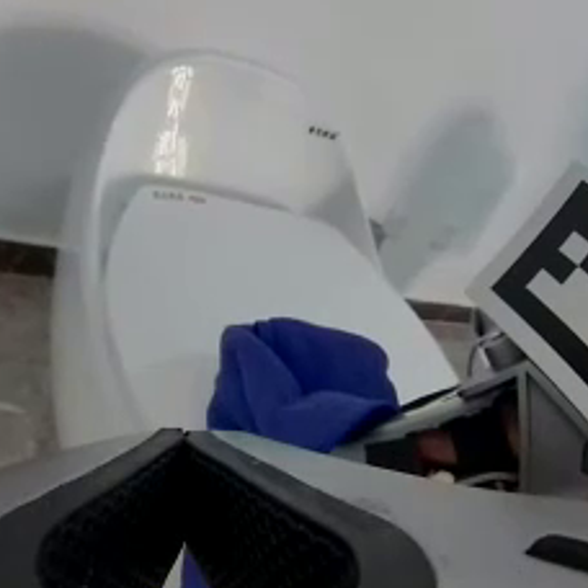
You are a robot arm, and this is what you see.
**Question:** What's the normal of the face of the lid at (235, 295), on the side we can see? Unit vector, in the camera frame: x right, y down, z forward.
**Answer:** (0.50, -0.66, -0.56)

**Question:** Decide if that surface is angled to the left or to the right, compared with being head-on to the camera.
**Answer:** to the right

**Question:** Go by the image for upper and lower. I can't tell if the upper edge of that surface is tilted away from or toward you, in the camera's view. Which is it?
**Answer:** away from me

